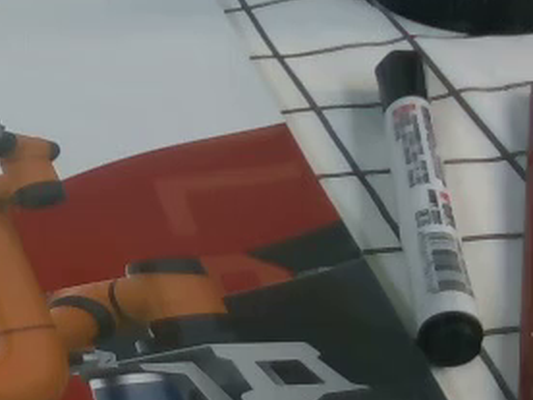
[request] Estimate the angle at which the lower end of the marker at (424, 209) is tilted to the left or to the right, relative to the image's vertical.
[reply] to the right by 11°
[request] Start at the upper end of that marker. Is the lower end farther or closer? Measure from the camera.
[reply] closer
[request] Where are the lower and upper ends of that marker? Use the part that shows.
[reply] (454, 366) and (394, 52)
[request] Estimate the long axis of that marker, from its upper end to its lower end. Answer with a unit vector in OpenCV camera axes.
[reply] [0.02, 0.57, -0.82]
